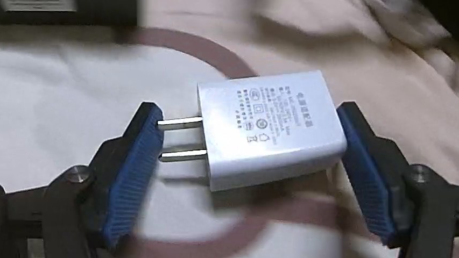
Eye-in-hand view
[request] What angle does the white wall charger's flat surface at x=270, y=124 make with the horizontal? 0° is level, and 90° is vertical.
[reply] 9°.
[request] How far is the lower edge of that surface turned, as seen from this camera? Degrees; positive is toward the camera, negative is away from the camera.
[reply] 25
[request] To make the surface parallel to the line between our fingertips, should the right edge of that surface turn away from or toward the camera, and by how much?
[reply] Turn it toward the camera by 1°.
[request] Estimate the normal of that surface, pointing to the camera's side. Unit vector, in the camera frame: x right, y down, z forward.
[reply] x=-0.01, y=-0.42, z=-0.91
